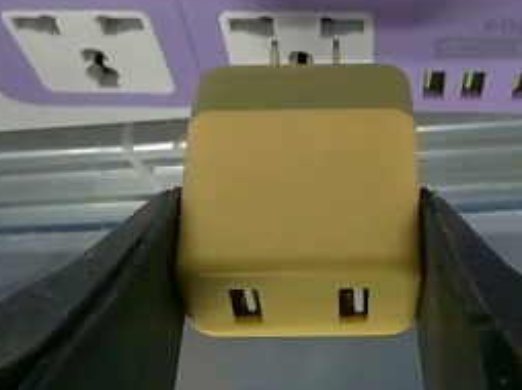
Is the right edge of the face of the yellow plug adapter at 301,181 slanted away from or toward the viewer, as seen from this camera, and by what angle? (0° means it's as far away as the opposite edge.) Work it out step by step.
Normal (right, down, forward): [-0.09, -0.41, -0.91]
Result: toward by 3°
